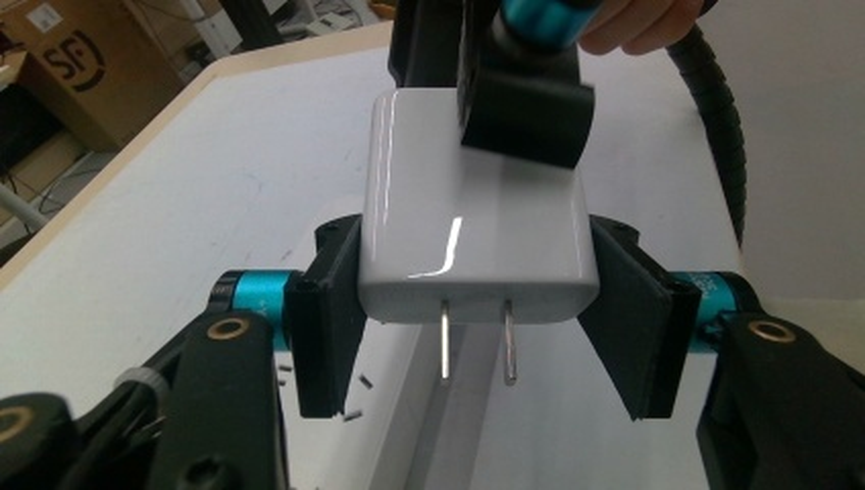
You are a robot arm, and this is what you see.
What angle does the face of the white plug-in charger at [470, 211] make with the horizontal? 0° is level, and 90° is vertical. 22 degrees.
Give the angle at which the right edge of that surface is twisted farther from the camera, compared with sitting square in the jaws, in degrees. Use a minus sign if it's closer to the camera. -1
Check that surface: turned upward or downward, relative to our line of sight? Up.
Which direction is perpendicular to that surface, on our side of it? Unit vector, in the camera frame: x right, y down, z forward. [-0.01, -0.43, -0.90]
